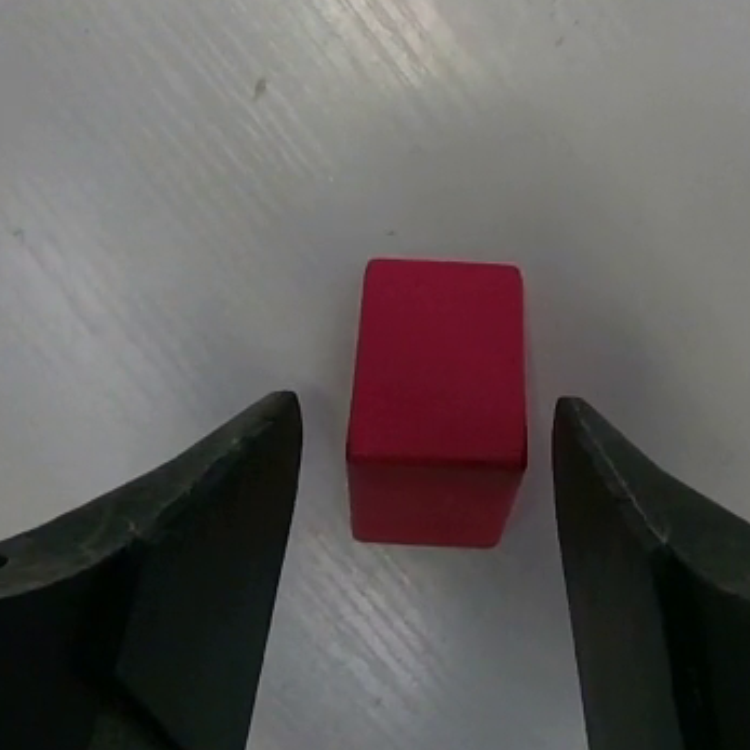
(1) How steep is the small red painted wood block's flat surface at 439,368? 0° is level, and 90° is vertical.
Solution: 42°
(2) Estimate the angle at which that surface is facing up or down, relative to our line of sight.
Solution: up by 27°
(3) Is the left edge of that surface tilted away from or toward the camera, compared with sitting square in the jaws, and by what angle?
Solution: 0°
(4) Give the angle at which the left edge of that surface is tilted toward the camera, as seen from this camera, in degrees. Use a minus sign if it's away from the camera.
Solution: -2
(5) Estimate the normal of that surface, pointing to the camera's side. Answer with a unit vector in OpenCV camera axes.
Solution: [-0.10, -0.44, -0.89]
